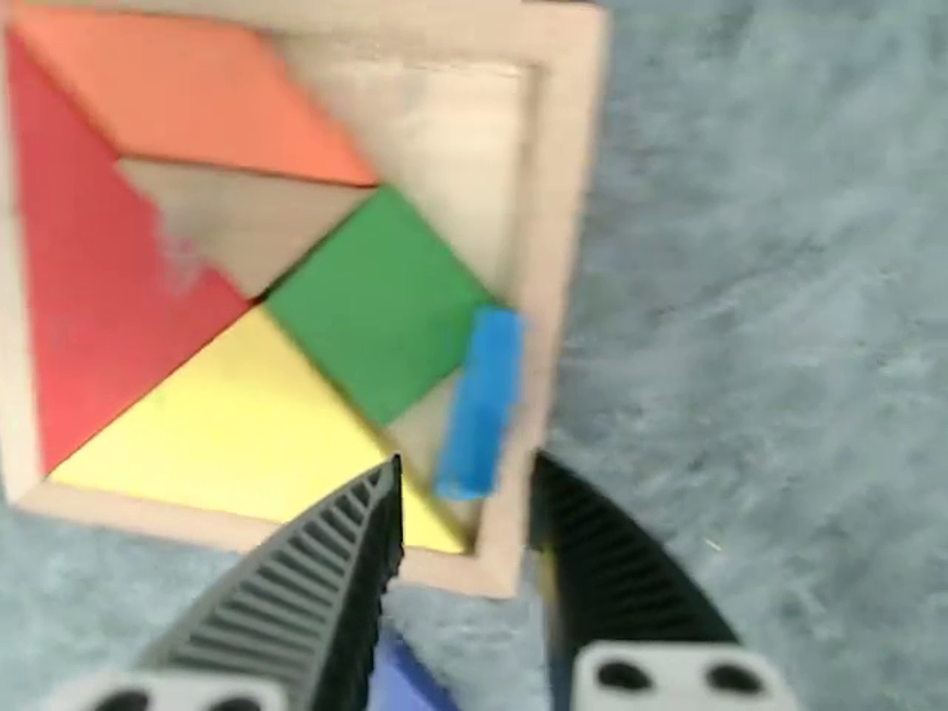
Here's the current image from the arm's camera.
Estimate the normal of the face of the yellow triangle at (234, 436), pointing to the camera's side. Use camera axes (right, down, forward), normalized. x=-0.19, y=0.35, z=-0.92
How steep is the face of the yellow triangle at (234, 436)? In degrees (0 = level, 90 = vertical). 1 degree
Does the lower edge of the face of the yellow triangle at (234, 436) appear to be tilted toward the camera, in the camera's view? no
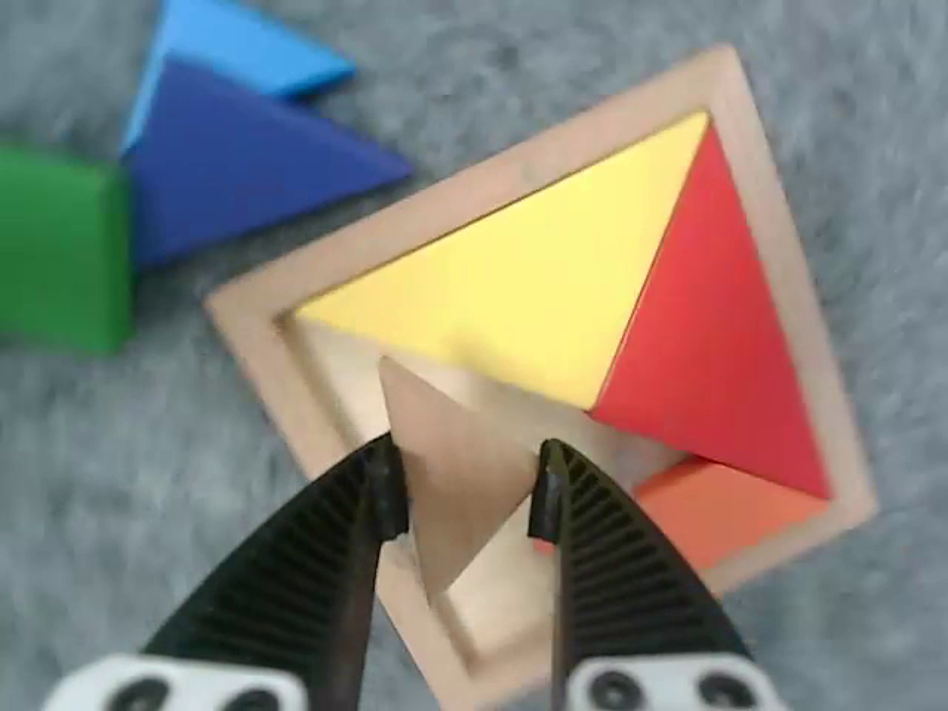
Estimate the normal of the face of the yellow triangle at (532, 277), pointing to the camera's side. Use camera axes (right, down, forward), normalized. x=0.08, y=0.15, z=-0.98
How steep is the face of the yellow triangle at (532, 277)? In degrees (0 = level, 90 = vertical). 5 degrees
